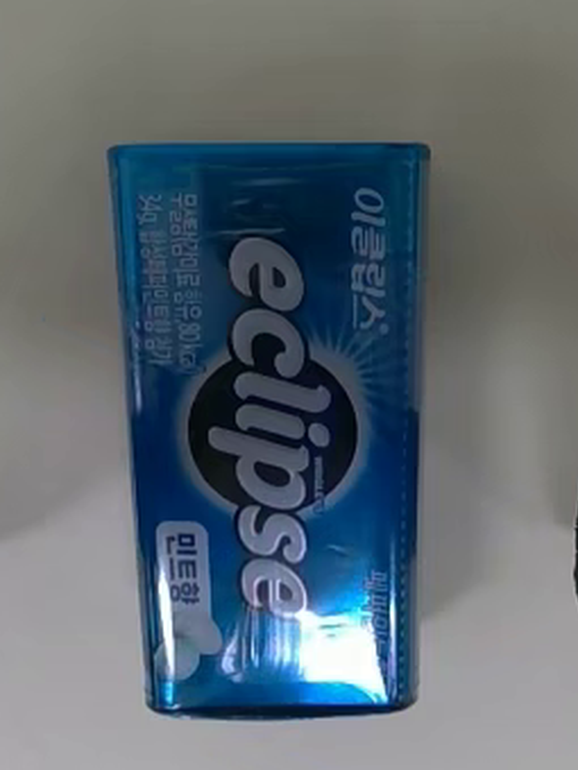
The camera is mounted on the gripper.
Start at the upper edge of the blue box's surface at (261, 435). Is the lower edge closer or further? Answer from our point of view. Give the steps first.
Normal (right, down, forward): [-0.01, 0.20, -0.98]
Result: Further.
